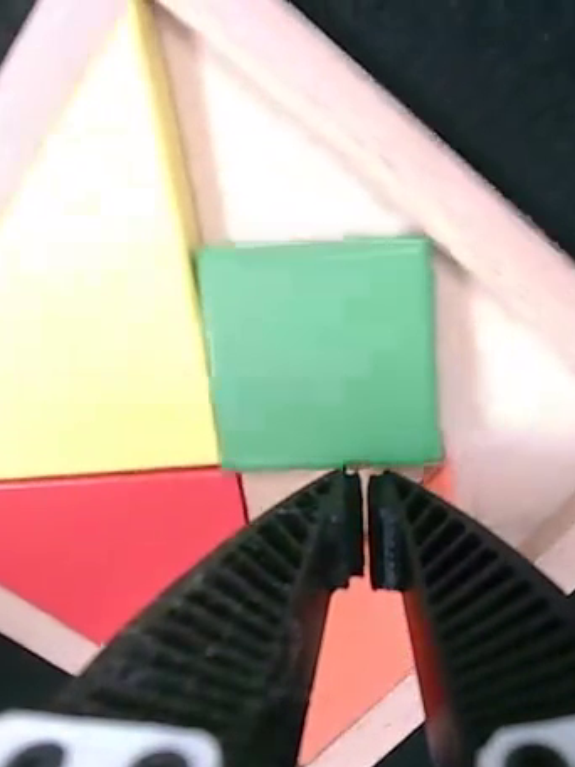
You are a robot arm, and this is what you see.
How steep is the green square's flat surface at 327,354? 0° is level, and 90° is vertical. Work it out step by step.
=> Normal (right, down, forward): (-0.19, 0.37, -0.91)
Up: (-0.18, 0.37, -0.91)
Result: 1°
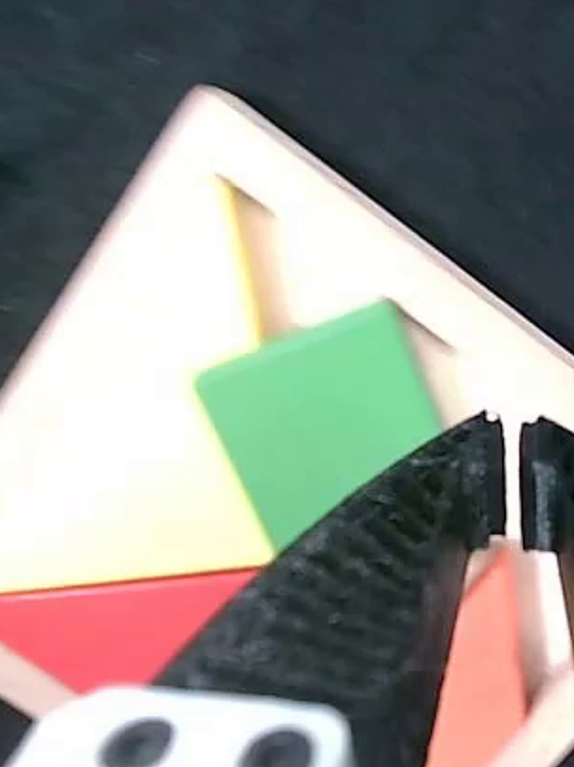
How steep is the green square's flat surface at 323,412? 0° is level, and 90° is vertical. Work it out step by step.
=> Normal (right, down, forward): (-0.24, 0.29, -0.93)
Up: (-0.29, 0.26, -0.92)
Result: 3°
